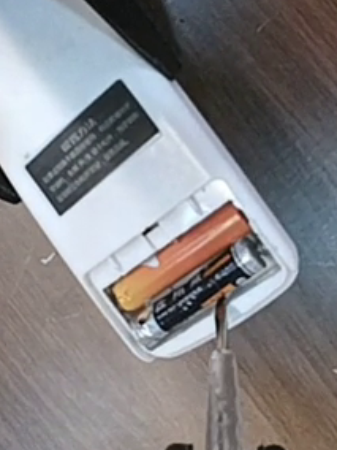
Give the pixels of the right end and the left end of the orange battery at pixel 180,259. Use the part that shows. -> 243,215 and 117,303
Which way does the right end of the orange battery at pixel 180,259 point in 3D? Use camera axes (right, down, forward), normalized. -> (0.74, -0.55, -0.38)
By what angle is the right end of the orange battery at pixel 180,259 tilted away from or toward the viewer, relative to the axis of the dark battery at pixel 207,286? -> 2° toward
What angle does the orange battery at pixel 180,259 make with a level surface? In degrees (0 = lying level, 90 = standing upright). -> 14°
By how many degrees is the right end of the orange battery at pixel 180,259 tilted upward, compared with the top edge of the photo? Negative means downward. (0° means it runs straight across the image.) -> 35
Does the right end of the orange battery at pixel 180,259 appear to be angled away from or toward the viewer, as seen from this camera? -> toward
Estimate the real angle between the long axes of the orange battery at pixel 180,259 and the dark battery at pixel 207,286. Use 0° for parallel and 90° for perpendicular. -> 3°
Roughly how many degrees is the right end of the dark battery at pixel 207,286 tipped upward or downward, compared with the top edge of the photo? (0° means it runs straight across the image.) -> 34° up
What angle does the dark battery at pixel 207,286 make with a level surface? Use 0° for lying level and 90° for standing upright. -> 12°
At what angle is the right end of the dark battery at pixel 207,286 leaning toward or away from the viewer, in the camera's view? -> 21° toward
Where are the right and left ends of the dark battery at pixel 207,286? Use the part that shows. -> 261,249 and 153,322
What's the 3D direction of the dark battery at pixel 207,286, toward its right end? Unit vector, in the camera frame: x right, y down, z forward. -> (0.75, -0.56, -0.34)
